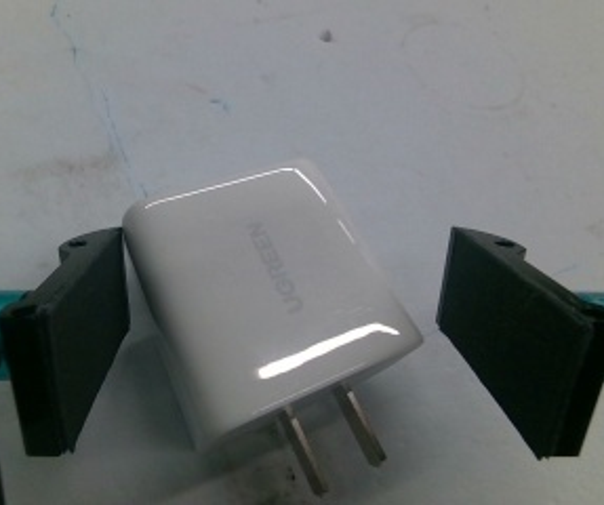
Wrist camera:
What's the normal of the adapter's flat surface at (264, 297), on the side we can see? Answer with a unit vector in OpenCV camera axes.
(0.18, -0.50, -0.85)

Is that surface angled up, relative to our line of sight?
Yes

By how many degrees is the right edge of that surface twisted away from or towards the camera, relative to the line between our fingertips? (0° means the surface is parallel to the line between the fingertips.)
4° away

